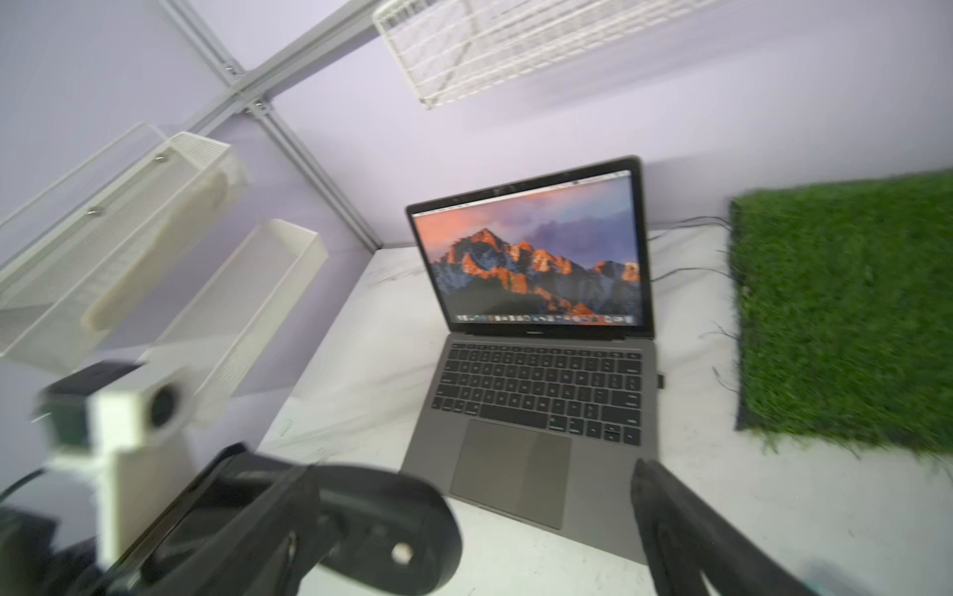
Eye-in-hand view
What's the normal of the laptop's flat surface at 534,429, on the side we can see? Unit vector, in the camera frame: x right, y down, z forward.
[-0.43, -0.58, -0.70]

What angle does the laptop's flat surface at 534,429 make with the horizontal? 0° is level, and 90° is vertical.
2 degrees

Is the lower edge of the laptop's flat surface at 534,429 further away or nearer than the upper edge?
nearer

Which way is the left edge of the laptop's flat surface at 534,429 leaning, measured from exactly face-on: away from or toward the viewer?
away

